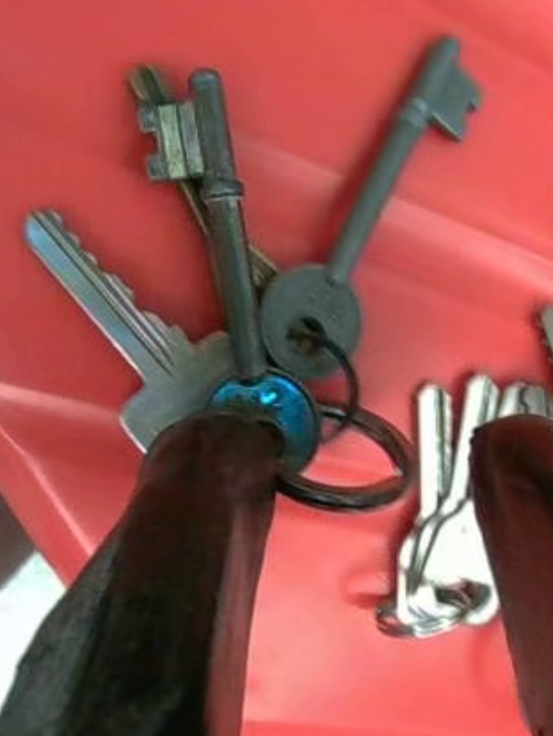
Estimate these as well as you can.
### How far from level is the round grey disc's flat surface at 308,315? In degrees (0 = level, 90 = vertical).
5 degrees

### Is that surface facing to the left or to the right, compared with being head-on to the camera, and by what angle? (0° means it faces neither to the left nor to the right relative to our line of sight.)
to the right by 21 degrees

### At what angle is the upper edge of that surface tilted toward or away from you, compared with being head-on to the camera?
toward me by 4 degrees

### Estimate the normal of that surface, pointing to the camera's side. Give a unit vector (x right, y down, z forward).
(0.31, 0.14, -0.94)

